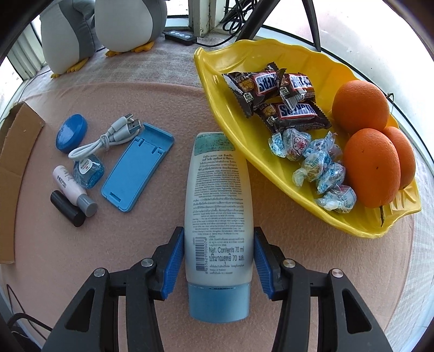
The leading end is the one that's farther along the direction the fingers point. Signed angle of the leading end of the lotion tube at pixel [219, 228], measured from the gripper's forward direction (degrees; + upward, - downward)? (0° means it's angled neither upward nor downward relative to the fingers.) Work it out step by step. Ends: upper [213, 131]; lower [224, 323]
Axis, lower to upper (right, down, forward): (-0.06, -0.92, 0.38)
Fingers: (0.00, -0.19, 0.98)
Result: 57
